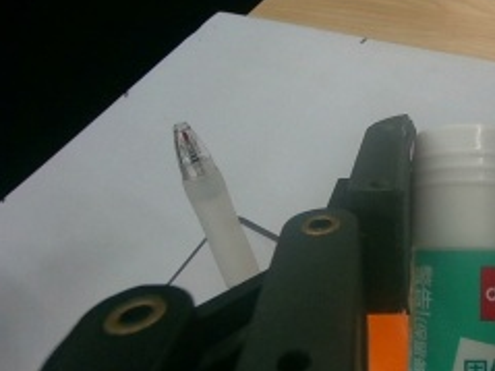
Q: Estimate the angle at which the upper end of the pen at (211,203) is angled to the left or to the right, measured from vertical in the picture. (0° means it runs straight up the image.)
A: to the left by 23 deg
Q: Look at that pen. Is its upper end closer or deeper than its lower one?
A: closer
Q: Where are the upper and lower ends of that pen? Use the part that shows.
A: (178,123) and (245,280)
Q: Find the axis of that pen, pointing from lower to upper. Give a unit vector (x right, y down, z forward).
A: x=-0.34, y=-0.91, z=-0.25
